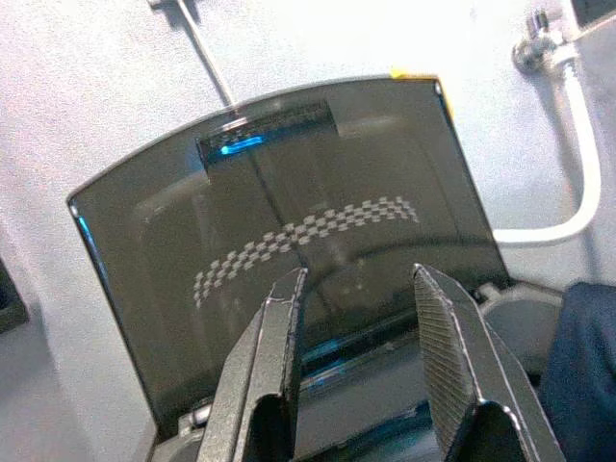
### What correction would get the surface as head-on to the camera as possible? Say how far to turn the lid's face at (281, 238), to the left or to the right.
turn it left by 3 degrees

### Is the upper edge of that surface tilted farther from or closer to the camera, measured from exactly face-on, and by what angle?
farther by 5 degrees

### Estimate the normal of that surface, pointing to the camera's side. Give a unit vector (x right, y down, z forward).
(0.12, -0.10, -0.99)

